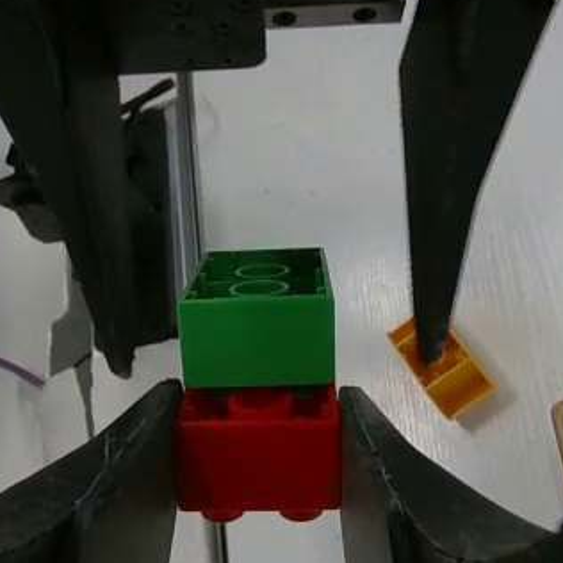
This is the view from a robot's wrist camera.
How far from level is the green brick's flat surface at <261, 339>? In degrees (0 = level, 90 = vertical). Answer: 41 deg.
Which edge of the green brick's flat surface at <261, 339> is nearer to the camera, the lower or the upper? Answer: The upper edge.
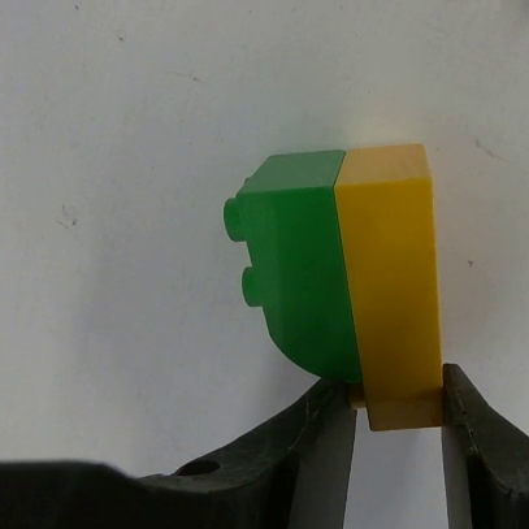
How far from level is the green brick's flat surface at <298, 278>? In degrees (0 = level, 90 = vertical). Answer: 6 deg.
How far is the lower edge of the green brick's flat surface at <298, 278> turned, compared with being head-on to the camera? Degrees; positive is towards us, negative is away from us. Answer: -30
